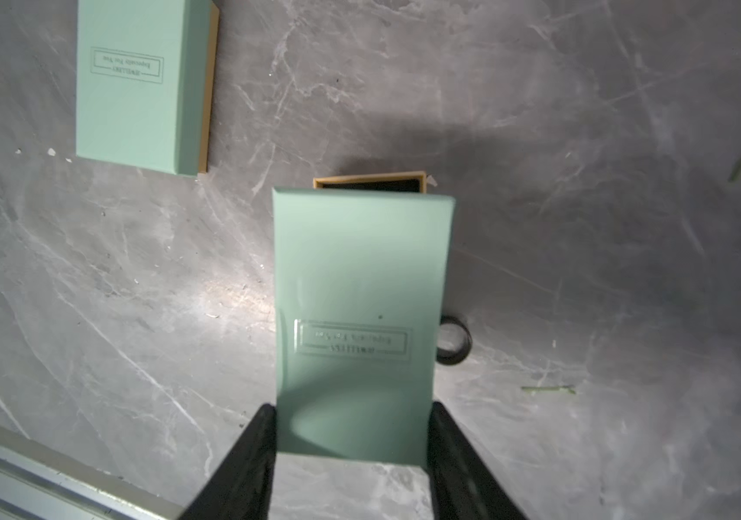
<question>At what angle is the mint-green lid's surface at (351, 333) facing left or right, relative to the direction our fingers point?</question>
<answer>Left by 3 degrees</answer>
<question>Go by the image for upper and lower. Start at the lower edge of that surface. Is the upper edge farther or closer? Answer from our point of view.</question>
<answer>Closer</answer>
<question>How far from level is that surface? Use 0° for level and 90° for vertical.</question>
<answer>4 degrees</answer>
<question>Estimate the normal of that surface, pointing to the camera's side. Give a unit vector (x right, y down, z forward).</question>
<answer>[0.04, 0.18, -0.98]</answer>
